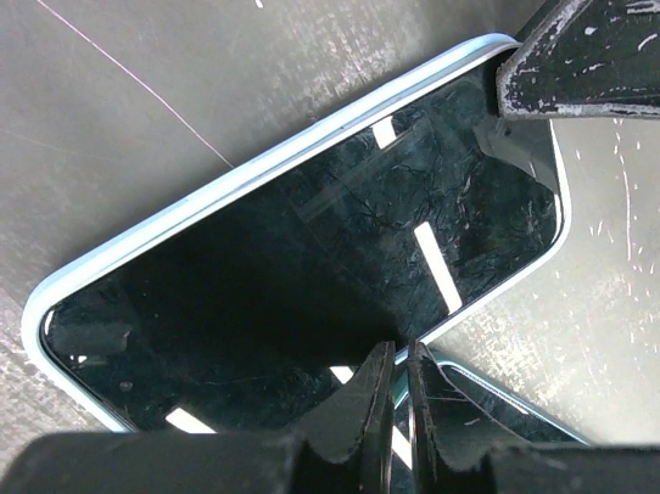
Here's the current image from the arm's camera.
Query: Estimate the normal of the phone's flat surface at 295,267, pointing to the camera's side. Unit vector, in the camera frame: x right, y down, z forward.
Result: [0.32, 0.26, -0.91]
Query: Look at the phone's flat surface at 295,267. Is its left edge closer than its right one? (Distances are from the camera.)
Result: Yes
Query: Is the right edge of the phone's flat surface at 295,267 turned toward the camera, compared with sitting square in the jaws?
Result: No
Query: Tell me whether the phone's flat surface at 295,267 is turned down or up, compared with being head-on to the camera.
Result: Down
